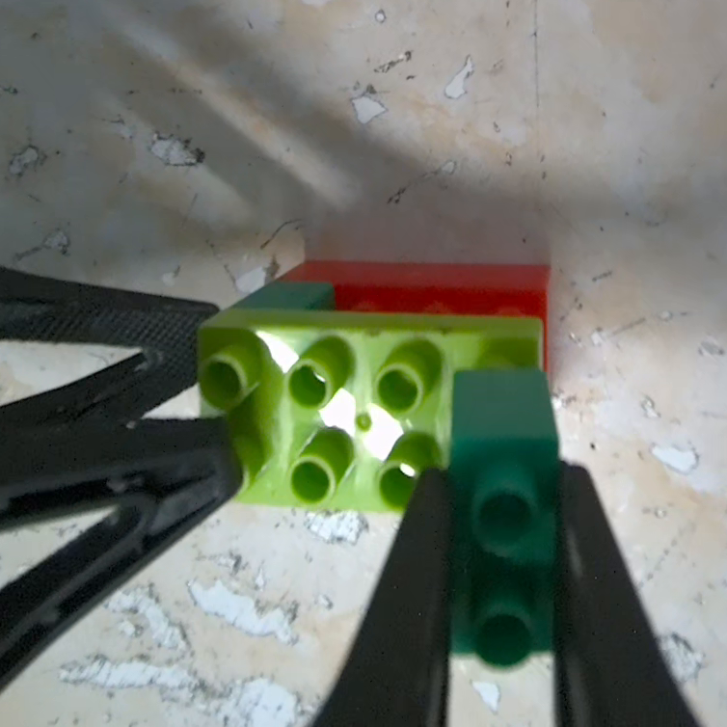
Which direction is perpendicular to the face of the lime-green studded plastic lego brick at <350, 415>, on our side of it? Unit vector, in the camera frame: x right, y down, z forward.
[-0.28, 0.35, -0.89]
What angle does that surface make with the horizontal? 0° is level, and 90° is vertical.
1°
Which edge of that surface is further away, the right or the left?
Left
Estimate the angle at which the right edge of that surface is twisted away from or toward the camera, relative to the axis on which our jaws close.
Toward by 6°
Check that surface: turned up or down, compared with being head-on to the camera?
Down
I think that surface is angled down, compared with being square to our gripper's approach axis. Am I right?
Nope
